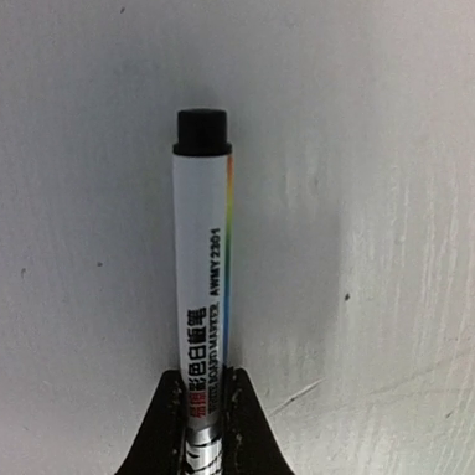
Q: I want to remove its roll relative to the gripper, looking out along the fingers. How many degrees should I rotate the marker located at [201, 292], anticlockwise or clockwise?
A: 0 degrees
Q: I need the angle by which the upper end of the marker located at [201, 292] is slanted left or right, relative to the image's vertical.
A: left by 1 degree
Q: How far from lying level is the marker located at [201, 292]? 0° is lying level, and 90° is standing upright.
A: 1 degree
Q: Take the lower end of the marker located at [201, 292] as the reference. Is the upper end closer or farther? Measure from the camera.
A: closer
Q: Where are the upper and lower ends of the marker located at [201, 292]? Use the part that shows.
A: [200, 109] and [204, 474]
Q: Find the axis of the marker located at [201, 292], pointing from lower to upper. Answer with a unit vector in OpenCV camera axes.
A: [0.02, -0.93, -0.36]
